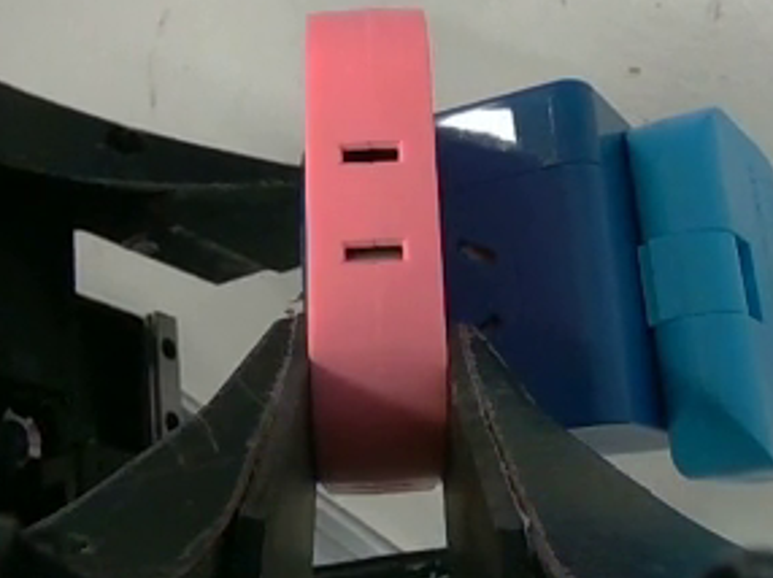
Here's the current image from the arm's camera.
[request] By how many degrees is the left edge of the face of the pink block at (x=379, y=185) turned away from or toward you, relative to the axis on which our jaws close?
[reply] 0 degrees.
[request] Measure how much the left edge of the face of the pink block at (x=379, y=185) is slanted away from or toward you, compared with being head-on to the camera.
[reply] 1 degree away from me.
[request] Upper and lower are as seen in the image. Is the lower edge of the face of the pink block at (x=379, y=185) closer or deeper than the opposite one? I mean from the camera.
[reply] Closer.
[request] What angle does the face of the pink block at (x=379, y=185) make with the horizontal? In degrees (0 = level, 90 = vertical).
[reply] 44 degrees.
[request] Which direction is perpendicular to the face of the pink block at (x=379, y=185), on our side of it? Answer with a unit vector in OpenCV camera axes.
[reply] x=-0.01, y=-0.24, z=-0.97
